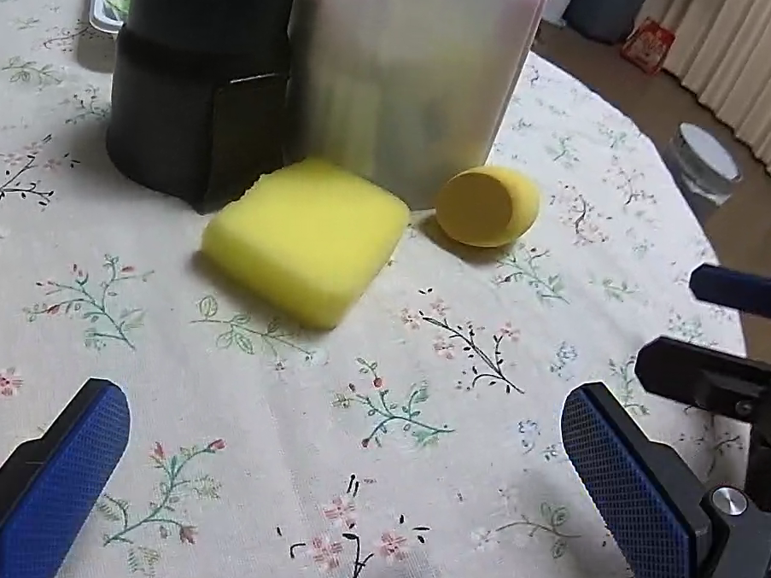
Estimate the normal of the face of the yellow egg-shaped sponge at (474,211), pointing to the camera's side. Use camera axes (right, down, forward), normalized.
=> x=-0.29, y=0.20, z=-0.93
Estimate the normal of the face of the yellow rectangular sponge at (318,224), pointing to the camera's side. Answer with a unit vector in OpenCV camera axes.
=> x=0.31, y=-0.61, z=-0.73
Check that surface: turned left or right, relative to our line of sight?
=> right
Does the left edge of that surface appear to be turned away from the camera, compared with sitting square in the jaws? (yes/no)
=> no
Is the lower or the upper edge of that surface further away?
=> the upper edge
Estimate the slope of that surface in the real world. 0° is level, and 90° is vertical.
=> 1°
